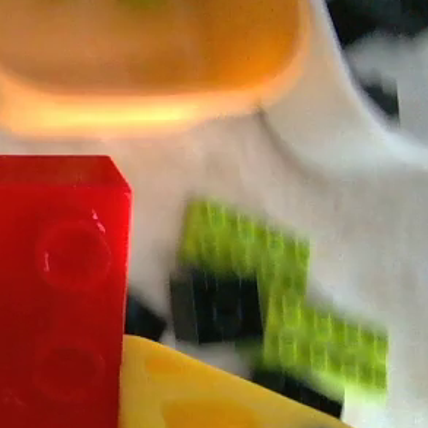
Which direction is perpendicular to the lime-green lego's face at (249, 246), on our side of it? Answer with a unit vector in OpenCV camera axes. x=0.53, y=-0.21, z=-0.82
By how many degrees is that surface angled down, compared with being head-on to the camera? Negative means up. -12
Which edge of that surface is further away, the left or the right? Right.
